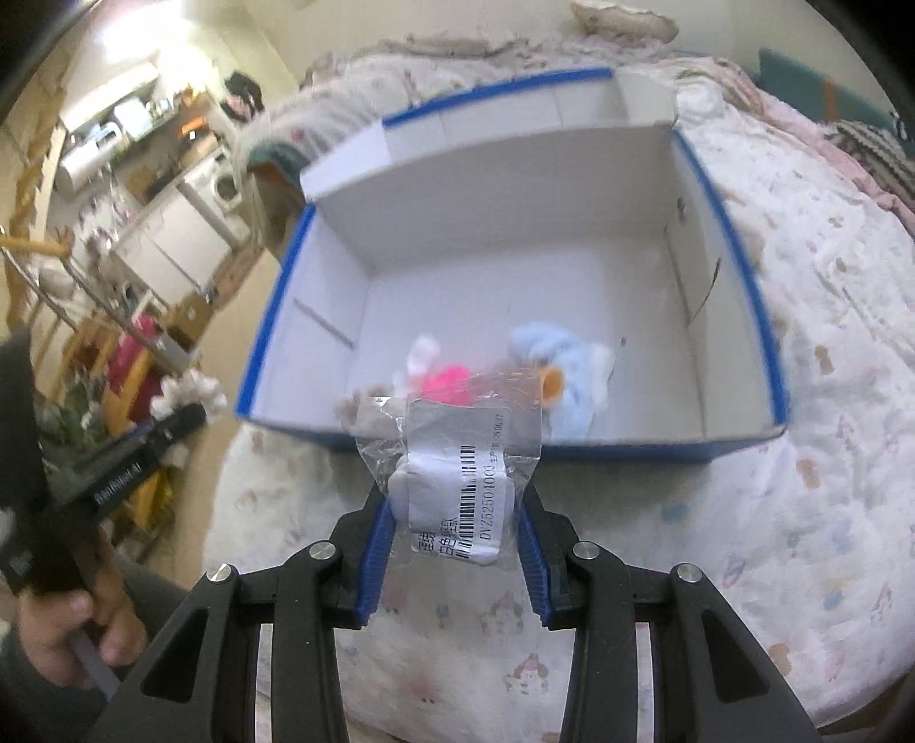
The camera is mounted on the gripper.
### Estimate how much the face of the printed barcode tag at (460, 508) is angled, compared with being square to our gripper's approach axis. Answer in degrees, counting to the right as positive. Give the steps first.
Normal (right, down, forward): x=-0.08, y=0.10, z=-0.99
Fingers: x=-0.01, y=-0.19, z=0.98
Result: -5

